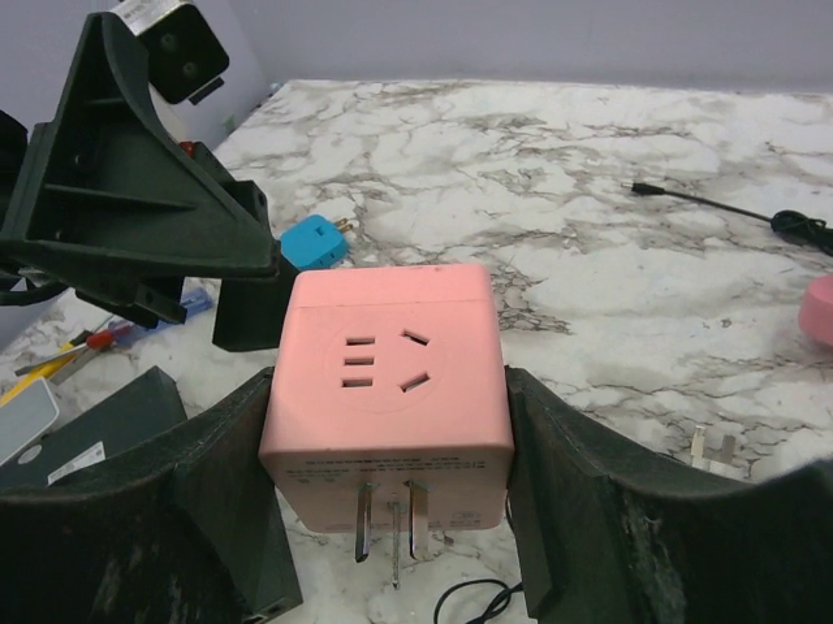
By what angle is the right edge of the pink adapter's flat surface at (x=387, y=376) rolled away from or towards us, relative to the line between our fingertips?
2° towards
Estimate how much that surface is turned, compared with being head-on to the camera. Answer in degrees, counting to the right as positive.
-7
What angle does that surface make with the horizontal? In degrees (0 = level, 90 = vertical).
12°
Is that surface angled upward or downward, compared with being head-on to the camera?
Up
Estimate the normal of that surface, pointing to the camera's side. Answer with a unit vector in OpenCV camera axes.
(-0.06, -0.65, -0.76)
